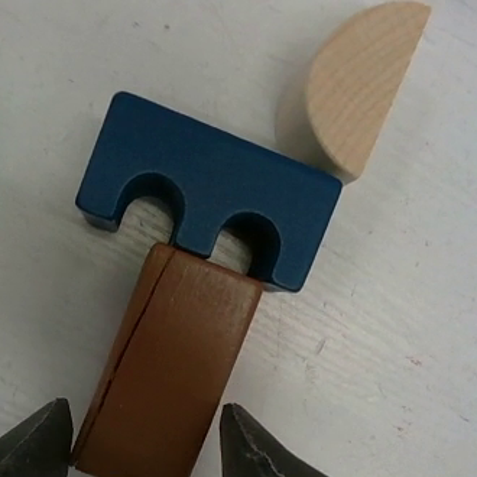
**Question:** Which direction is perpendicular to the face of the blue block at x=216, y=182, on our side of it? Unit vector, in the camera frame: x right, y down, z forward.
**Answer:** [0.18, -0.09, -0.98]

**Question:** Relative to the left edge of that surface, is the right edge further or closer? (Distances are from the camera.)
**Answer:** Further.

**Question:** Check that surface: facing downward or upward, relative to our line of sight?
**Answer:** Upward.

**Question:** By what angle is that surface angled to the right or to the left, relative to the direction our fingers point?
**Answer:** 5° to the right.

